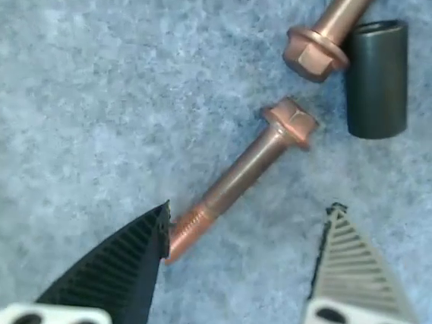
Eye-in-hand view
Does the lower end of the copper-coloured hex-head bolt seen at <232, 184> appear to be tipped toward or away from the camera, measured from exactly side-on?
away

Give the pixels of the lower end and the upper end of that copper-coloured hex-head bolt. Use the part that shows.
<161, 258> and <304, 109>

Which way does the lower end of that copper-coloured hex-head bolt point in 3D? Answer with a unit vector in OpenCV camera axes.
[-0.63, 0.70, 0.34]

